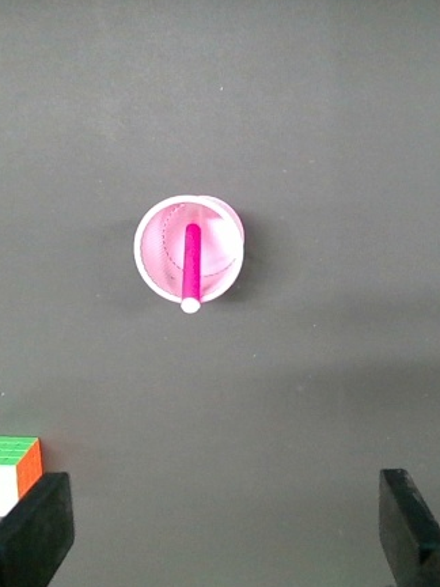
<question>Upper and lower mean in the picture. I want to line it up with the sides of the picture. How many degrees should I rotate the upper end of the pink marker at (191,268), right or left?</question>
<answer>turn it left by 2°</answer>
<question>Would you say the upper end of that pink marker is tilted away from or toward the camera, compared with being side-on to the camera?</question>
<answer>away from the camera</answer>
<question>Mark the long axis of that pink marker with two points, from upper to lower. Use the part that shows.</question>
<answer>(192,223) and (190,313)</answer>
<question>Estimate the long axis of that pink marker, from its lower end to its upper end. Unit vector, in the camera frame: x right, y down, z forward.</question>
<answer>x=-0.01, y=-0.76, z=0.64</answer>
